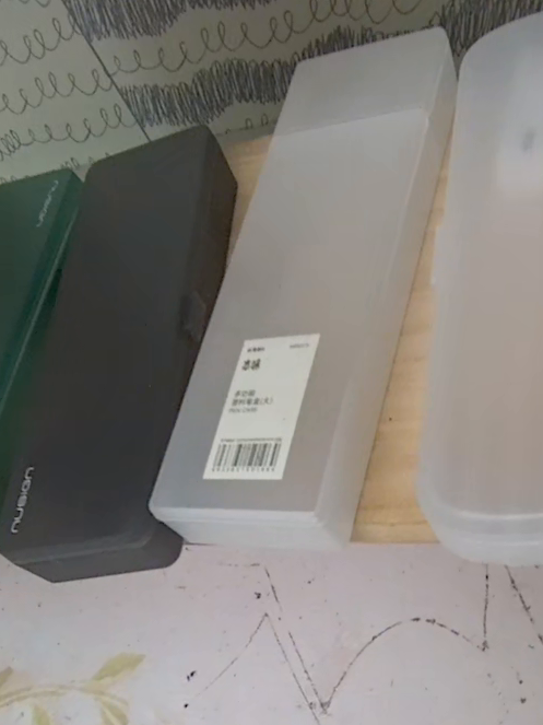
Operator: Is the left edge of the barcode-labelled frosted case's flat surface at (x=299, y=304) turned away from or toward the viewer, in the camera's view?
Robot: Away from the viewer.
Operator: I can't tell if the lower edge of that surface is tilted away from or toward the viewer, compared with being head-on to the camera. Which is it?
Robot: Toward the viewer.
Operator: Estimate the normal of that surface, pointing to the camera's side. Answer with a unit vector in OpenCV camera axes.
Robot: x=-0.43, y=-0.62, z=-0.65
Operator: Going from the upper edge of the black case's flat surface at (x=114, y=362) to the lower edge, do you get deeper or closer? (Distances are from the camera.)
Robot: Closer.
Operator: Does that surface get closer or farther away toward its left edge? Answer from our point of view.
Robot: Farther away.
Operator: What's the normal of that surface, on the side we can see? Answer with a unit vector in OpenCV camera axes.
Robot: x=-0.43, y=-0.62, z=-0.66
